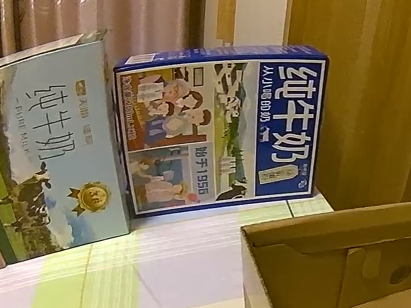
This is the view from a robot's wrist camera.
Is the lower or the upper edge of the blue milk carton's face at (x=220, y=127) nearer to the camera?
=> upper
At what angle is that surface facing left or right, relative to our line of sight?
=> 6° right
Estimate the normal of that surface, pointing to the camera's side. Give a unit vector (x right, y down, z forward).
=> x=0.07, y=0.39, z=-0.92
